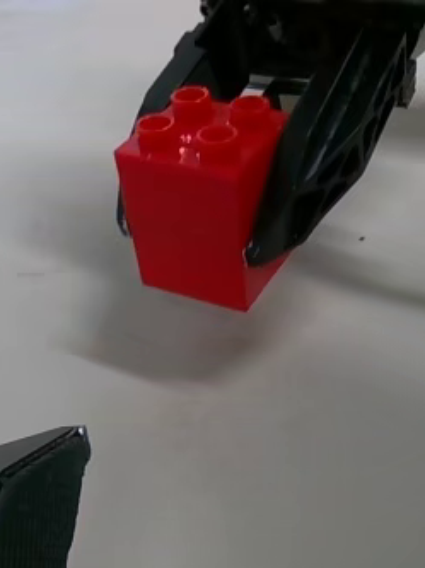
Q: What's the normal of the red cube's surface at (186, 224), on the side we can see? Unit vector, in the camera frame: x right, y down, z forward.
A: (-0.39, 0.54, -0.75)
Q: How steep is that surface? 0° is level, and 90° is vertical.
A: 90°
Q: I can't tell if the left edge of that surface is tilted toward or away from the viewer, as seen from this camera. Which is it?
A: away from the viewer
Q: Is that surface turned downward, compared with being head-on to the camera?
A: yes
